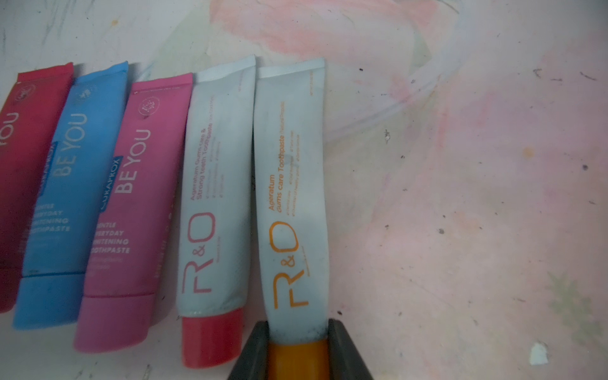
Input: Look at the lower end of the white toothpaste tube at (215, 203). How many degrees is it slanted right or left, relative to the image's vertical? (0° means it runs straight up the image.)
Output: 2° left
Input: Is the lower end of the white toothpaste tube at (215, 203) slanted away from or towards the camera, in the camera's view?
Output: towards
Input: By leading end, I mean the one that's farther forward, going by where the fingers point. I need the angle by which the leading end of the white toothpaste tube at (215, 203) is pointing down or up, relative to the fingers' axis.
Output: 47° up
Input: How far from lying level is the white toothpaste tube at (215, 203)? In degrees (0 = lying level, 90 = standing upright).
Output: 5°
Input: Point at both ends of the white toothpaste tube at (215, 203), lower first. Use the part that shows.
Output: (211, 366) and (219, 46)
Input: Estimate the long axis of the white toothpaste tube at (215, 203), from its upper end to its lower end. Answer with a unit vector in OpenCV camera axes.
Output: (0.09, 0.94, -0.32)
